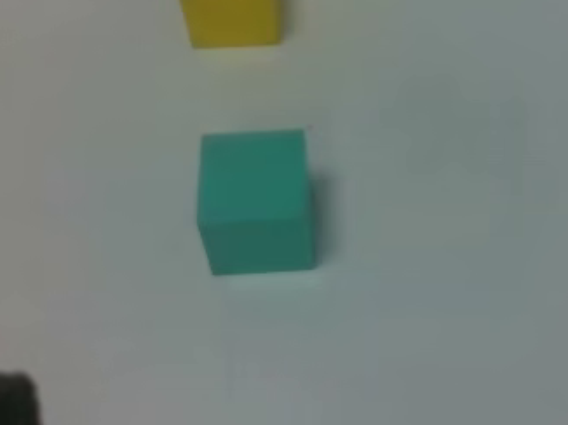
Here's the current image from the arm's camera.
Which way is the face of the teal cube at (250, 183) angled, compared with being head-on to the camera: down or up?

Up.

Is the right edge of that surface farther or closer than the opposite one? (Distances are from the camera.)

Closer.

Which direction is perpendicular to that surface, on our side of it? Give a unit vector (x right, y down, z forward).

[-0.10, -0.51, -0.85]

